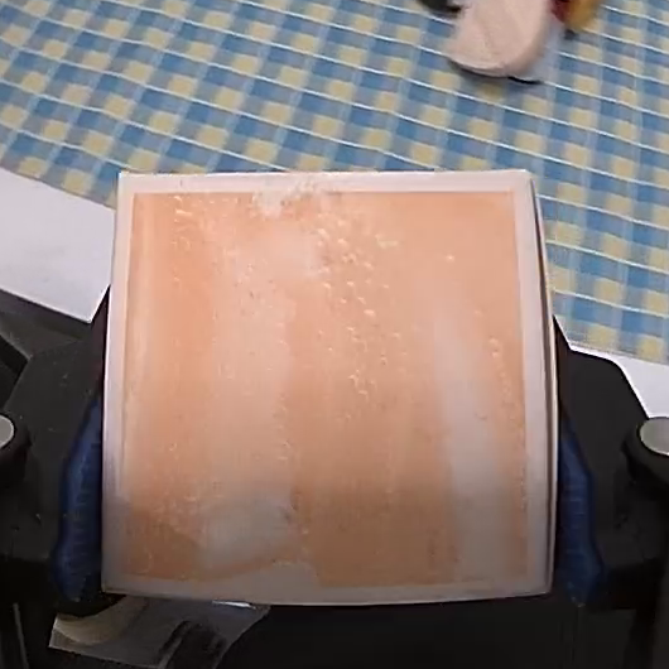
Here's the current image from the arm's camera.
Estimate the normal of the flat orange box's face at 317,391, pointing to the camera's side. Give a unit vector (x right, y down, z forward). x=0.02, y=-0.11, z=-0.99
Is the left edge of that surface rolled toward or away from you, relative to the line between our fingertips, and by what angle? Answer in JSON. {"direction": "none", "degrees": 0}
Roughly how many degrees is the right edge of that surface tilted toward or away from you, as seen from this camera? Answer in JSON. {"direction": "none", "degrees": 0}
